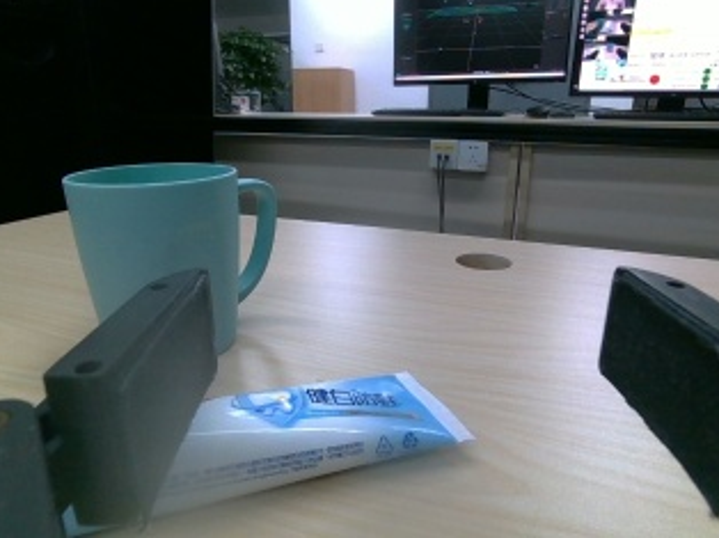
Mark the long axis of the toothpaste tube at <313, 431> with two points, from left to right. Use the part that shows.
<149, 468> and <461, 396>
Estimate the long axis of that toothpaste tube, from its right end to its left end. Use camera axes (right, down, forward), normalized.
(-0.87, 0.05, -0.48)
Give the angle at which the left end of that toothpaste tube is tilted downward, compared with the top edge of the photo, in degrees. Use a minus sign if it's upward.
13
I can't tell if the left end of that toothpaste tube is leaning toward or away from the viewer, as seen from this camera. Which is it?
toward
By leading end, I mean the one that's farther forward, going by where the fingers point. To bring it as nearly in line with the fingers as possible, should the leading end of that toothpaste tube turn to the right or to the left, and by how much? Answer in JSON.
{"turn": "left", "degrees": 61}
